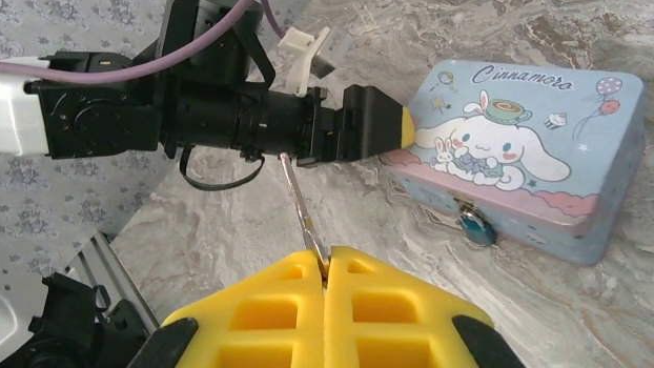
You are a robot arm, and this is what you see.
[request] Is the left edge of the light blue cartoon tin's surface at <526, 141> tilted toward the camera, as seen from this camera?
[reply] no
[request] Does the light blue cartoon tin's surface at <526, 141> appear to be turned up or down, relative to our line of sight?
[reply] up
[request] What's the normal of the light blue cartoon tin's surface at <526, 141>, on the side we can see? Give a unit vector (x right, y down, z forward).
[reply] x=-0.52, y=-0.50, z=-0.69
